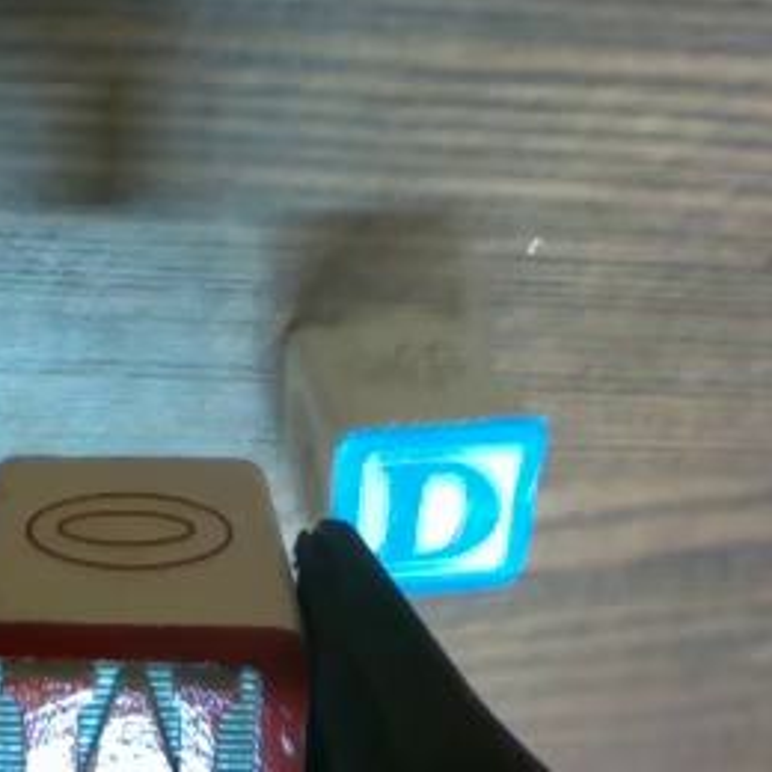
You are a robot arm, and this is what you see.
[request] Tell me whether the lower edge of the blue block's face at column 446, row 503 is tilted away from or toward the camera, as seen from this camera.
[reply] Away from the camera.
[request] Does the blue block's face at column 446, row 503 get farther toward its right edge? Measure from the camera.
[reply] Yes.
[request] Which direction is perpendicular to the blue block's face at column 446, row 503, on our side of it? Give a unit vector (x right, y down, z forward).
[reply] x=0.28, y=0.52, z=-0.81
